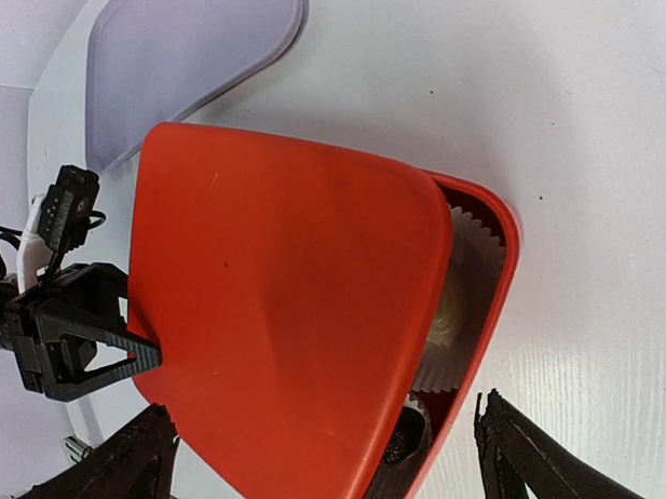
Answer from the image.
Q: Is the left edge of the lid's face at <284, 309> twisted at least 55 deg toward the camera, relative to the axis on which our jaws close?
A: no
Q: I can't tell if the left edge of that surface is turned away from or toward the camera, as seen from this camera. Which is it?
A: away
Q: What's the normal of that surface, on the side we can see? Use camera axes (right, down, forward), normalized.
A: (-0.55, 0.05, -0.84)
